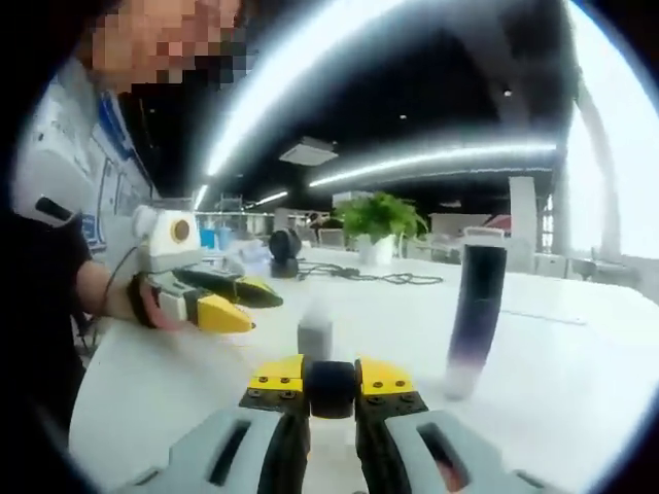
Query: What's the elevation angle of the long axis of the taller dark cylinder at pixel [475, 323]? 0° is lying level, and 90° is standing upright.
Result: 89°
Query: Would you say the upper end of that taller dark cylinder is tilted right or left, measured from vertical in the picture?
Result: right
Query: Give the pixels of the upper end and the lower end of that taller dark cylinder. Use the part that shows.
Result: [486, 245] and [452, 399]
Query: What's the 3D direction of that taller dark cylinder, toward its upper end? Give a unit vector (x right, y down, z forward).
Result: x=0.04, y=-1.00, z=-0.05
